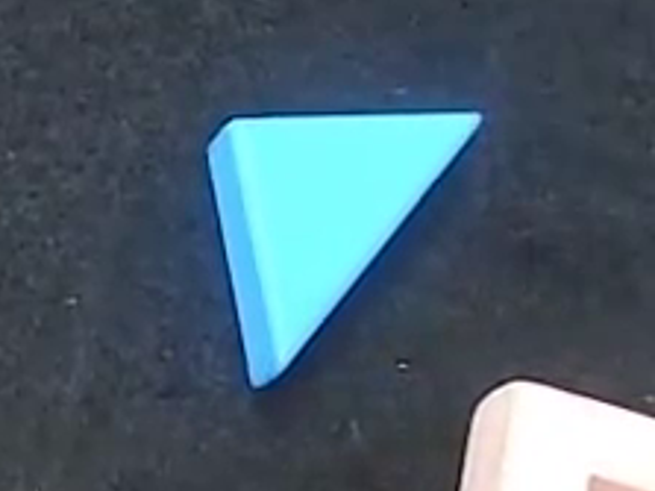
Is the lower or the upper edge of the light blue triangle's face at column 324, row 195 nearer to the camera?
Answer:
lower
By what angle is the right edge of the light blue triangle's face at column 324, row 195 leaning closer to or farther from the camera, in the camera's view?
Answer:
farther by 23°
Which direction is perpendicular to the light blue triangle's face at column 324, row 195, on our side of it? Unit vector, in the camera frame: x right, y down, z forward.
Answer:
[0.36, -0.40, -0.84]
